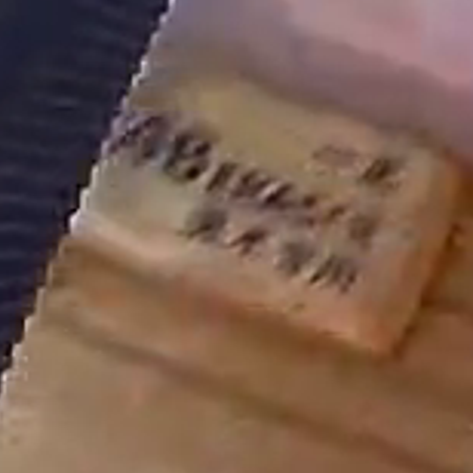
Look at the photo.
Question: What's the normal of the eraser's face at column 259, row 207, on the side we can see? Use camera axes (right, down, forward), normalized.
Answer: (-0.18, -0.37, -0.91)

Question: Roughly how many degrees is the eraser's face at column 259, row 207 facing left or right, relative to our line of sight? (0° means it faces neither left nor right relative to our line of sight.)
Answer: 10 degrees left

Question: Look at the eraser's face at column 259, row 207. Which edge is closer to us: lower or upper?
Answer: lower

